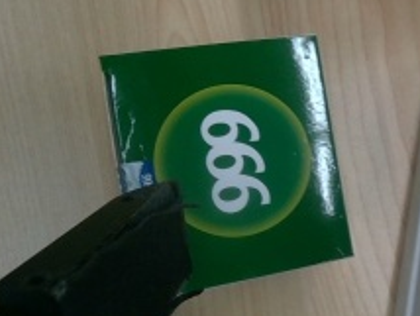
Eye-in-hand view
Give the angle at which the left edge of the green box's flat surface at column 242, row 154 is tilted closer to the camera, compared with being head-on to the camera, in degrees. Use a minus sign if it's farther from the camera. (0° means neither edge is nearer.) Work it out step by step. Normal (right, down, forward): x=-0.13, y=-0.06, z=-0.99
Result: -3
